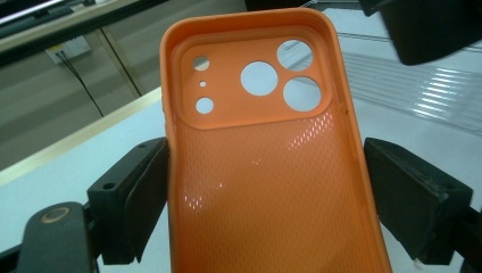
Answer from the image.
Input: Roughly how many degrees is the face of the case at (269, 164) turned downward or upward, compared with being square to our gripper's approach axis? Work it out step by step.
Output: Normal (right, down, forward): (-0.02, -0.23, -0.97)
Fingers: (0.00, -0.30, 0.95)
Result: 31 deg up
